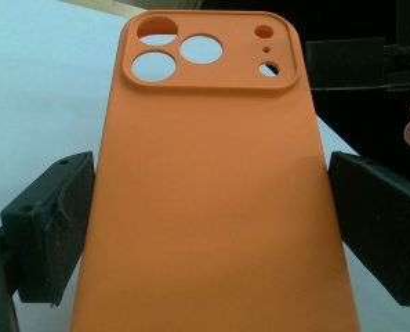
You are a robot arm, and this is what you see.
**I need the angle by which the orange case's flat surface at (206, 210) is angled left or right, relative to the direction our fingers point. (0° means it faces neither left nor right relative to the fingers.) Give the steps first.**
Normal (right, down, forward): [0.09, -0.38, -0.92]
Fingers: [-0.08, -0.30, 0.95]
Result: 1 degree right

